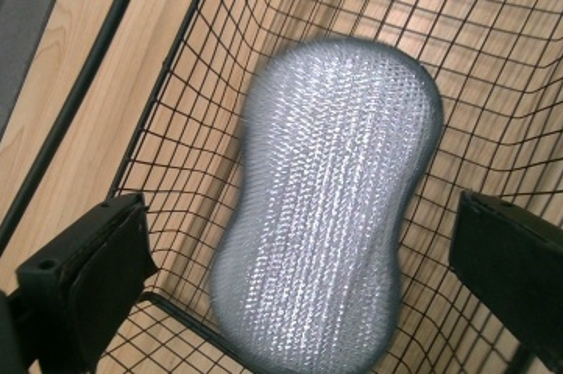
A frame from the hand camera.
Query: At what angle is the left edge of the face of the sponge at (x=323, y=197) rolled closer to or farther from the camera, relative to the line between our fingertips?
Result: 13° farther
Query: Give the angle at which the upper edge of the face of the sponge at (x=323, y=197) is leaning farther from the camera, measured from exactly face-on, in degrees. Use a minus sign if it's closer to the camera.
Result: 2
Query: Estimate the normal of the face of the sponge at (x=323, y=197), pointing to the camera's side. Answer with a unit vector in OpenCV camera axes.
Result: [-0.17, -0.06, -0.98]
